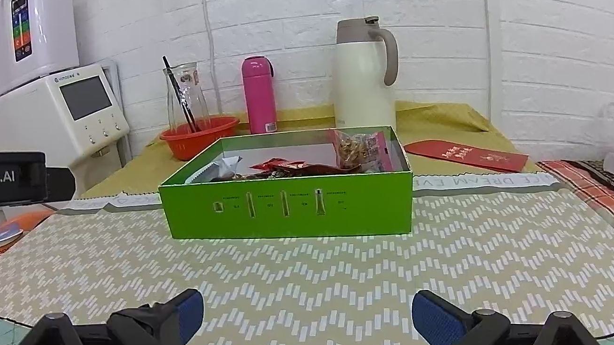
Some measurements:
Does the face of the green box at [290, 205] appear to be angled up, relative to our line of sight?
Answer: no
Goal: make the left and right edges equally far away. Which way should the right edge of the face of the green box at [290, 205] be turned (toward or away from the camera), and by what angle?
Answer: turn it 11° away from the camera
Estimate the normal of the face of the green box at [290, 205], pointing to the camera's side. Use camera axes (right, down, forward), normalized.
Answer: [-0.13, 0.37, -0.92]
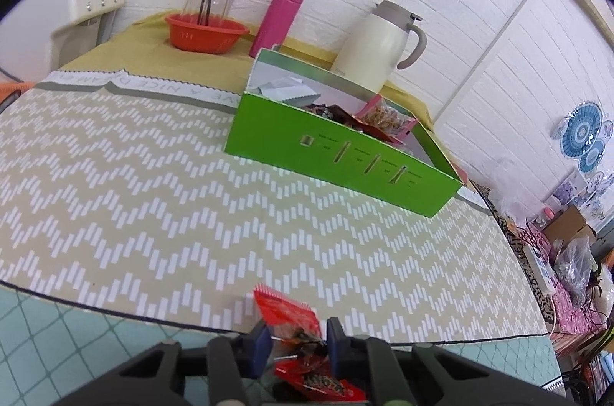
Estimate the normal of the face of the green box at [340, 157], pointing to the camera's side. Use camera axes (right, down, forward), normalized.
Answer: [0.05, 0.70, -0.71]
